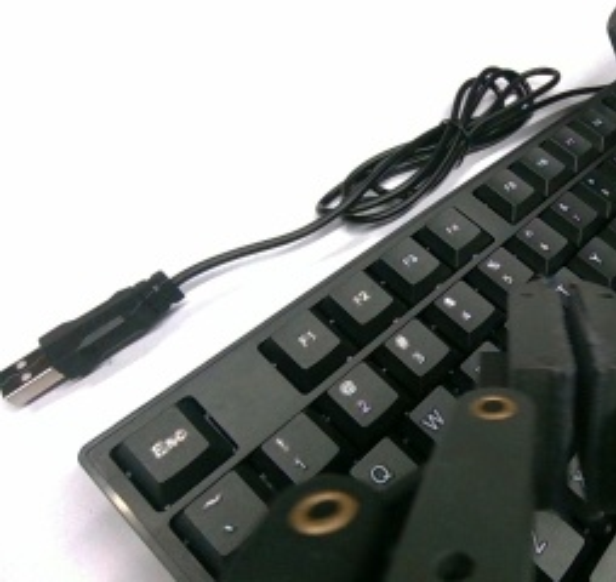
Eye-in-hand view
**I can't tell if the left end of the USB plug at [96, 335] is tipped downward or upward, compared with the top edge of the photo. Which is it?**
Downward.

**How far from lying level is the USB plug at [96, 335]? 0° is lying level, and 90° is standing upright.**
8 degrees.

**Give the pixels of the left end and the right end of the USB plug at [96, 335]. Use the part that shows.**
[3, 396] and [172, 283]

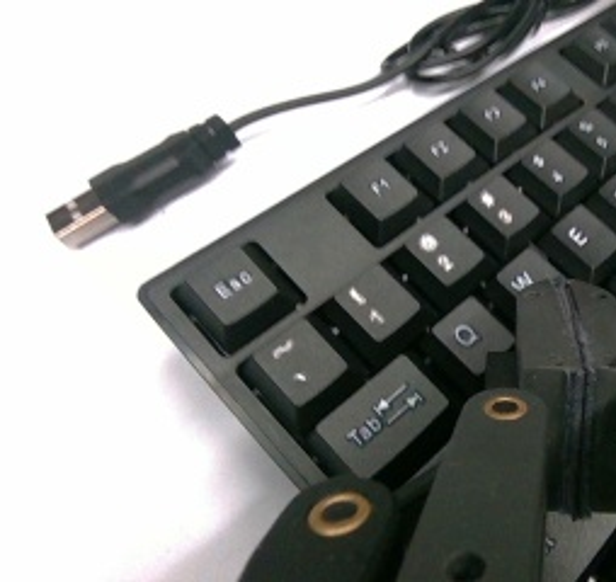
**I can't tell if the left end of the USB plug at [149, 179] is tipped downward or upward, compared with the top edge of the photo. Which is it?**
Downward.

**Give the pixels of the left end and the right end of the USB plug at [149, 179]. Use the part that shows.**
[57, 236] and [231, 128]

